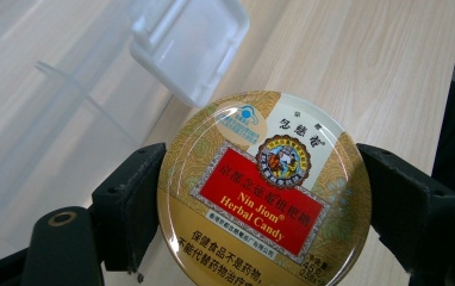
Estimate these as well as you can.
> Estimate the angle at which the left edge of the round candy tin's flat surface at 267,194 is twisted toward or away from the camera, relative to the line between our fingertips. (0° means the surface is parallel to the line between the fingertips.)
0 degrees
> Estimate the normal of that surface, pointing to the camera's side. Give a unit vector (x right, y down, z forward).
(-0.04, -0.15, -0.99)
